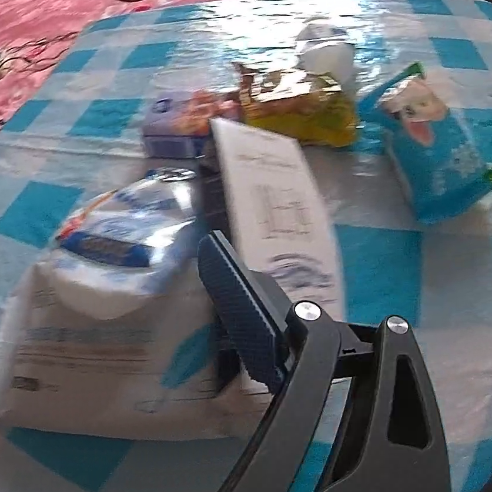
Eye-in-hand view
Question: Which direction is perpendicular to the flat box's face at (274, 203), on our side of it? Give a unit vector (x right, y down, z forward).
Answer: x=0.39, y=-0.57, z=-0.72

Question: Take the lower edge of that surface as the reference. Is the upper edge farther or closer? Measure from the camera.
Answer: farther

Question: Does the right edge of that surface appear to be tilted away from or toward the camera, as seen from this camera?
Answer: away from the camera

